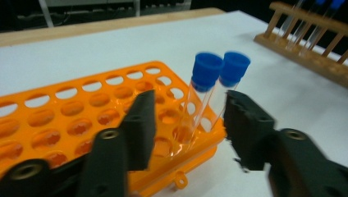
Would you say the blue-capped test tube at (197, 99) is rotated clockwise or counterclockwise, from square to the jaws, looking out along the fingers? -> Clockwise
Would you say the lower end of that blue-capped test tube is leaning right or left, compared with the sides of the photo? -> Left
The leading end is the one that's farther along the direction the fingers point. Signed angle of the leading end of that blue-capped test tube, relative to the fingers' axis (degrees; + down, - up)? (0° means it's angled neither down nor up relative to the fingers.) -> 59
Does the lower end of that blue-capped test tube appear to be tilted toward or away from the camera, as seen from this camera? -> Away
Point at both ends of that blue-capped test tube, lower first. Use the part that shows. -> (181, 143) and (212, 54)
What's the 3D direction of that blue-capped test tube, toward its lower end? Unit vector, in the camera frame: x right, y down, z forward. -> (-0.13, 0.66, 0.74)
